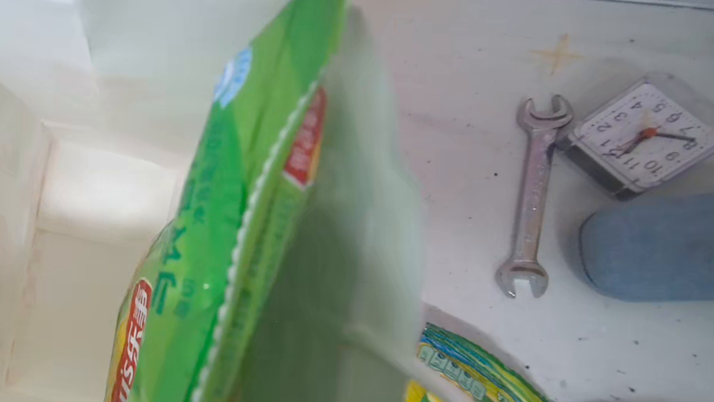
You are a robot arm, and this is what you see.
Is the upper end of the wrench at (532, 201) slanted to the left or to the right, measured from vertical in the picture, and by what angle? Right by 8 degrees
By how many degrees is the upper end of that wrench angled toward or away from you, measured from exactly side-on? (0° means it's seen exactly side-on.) Away by 27 degrees
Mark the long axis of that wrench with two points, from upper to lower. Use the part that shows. (548, 96) and (518, 298)
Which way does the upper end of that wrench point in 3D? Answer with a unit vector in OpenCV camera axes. (0.16, -0.89, 0.42)
